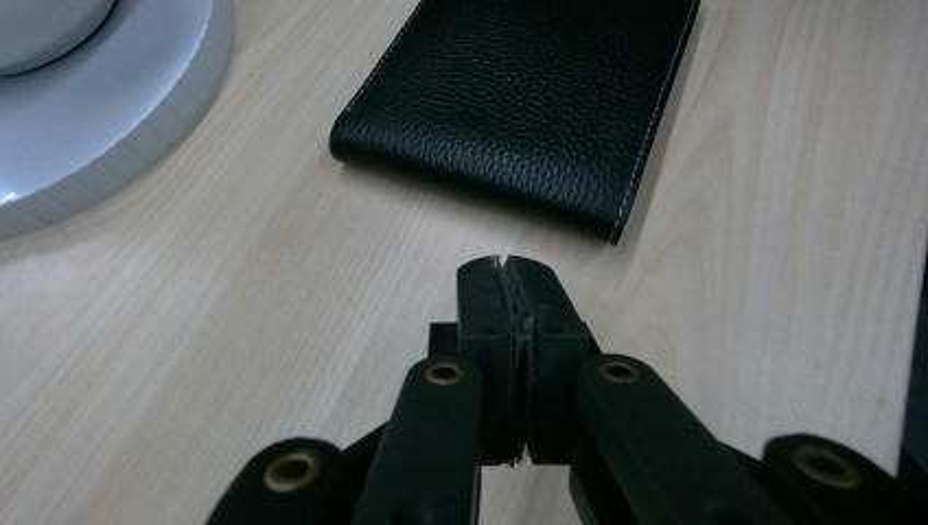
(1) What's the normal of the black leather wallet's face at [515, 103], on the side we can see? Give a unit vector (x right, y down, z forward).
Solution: (-0.09, -0.43, -0.90)
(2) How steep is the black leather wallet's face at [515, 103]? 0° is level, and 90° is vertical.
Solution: 1 degree.
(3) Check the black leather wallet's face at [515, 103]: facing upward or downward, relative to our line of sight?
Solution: Up.
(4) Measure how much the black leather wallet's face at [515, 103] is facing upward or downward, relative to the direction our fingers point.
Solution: 43 degrees up.
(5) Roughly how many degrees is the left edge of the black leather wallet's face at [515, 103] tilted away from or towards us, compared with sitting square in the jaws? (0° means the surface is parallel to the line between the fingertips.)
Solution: 5 degrees away.
